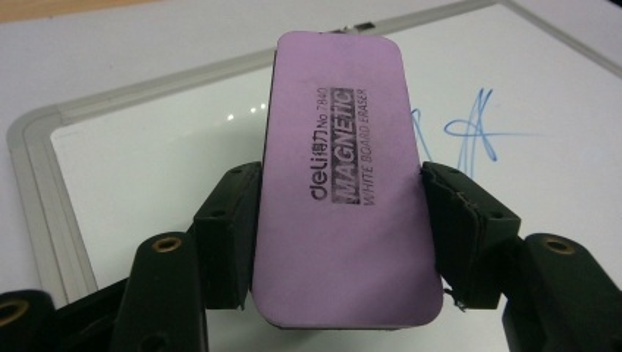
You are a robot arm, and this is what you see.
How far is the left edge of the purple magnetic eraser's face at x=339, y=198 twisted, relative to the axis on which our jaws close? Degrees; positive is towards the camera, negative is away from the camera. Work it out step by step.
Normal (right, down, forward): x=0.09, y=-0.42, z=-0.90
Line between the fingertips: x=1.00, y=0.00, z=0.00
Result: 5
